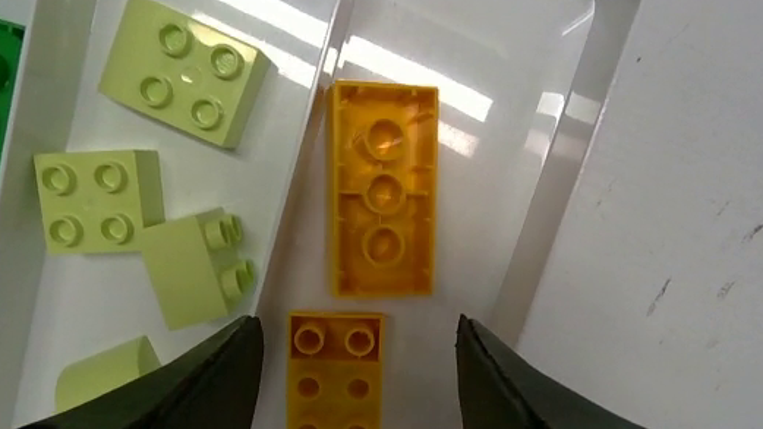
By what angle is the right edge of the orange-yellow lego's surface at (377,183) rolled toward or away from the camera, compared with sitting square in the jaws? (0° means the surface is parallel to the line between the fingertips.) 4° away.
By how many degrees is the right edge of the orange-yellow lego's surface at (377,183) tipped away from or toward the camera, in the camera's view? 3° away.
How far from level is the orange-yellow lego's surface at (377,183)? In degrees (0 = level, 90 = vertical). 2°.
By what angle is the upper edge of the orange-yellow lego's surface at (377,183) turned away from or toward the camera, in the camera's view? 1° toward.
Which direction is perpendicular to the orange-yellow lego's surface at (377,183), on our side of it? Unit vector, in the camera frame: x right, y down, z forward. (0.07, 0.08, -0.99)
